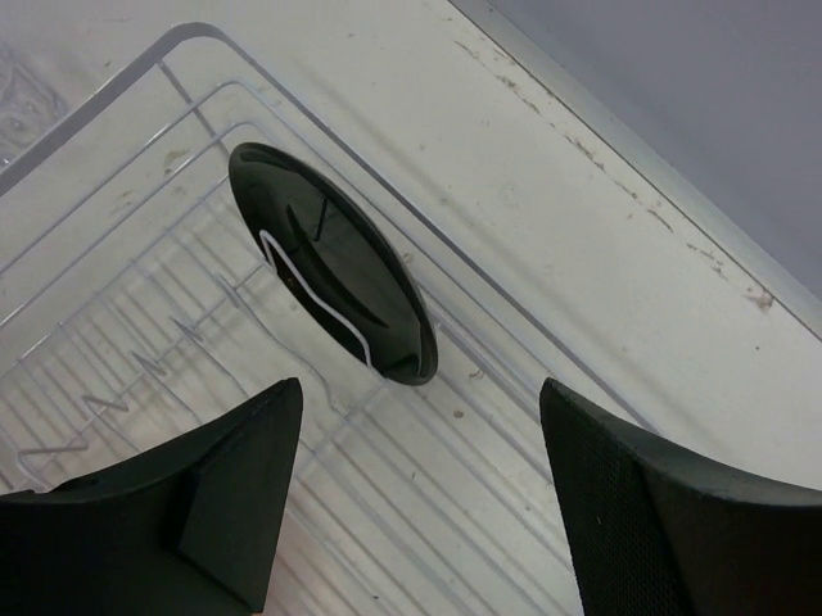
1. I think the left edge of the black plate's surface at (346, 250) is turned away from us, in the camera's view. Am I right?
yep
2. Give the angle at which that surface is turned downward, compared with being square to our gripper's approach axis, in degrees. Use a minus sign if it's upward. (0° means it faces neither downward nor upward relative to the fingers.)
5
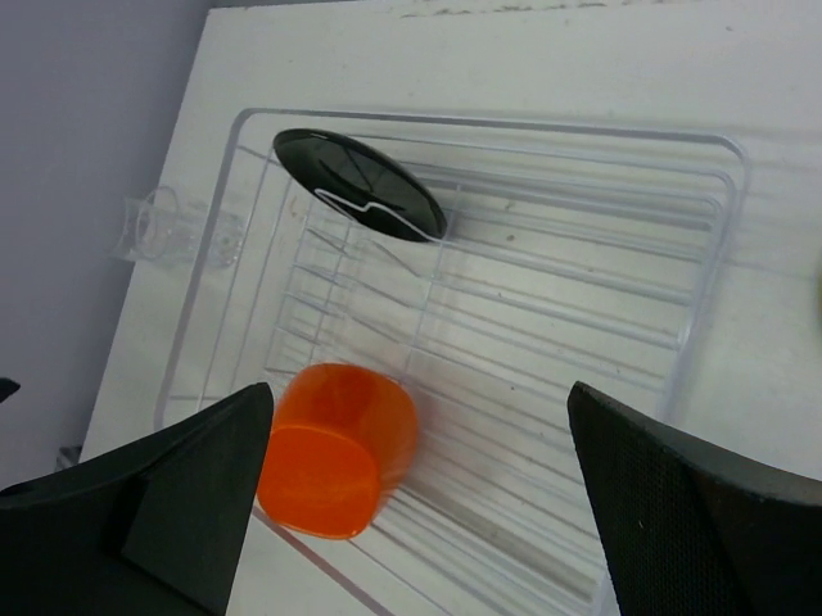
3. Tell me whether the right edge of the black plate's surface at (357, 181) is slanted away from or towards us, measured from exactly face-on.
towards
